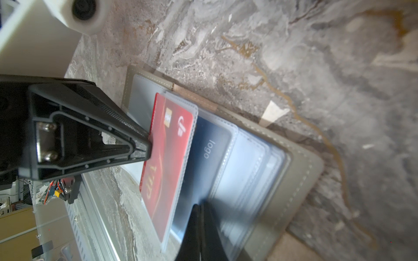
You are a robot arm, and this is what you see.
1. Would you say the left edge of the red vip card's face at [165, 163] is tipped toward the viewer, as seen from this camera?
nope
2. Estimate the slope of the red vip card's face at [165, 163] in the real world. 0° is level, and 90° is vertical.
14 degrees
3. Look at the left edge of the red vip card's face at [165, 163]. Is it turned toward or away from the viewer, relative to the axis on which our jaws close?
away
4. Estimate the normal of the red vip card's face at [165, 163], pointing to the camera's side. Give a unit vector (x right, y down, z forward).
[-0.70, -0.05, -0.71]
